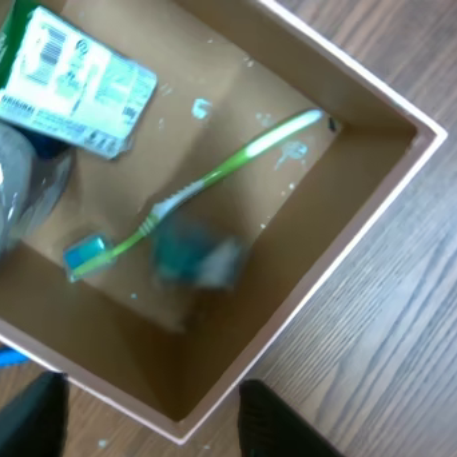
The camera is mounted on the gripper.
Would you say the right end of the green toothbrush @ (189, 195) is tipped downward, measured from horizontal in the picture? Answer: Nope.
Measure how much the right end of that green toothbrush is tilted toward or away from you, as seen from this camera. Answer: Toward me by 7 degrees.
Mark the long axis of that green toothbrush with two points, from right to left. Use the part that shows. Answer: (316, 103) and (72, 280)
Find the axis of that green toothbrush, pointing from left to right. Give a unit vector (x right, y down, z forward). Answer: [0.82, -0.57, -0.08]
